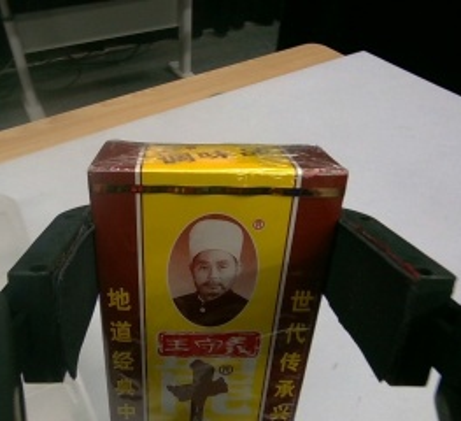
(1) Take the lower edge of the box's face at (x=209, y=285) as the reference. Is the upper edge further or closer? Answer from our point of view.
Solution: closer
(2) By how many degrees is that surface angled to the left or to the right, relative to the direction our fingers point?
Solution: 0 degrees
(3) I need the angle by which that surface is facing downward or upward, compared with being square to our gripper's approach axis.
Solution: 4 degrees downward
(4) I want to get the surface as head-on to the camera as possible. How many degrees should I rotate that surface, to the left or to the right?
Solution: turn it 6 degrees to the left
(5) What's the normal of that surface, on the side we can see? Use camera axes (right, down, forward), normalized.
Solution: (0.14, 0.36, -0.92)
